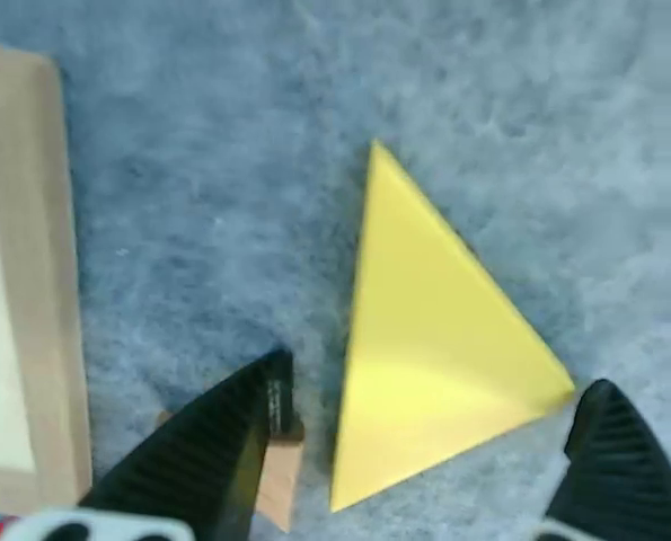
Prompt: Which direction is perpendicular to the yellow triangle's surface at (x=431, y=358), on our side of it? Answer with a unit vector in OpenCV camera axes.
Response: [0.00, 0.49, -0.87]

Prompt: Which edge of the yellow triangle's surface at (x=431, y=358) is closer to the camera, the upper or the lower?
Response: upper

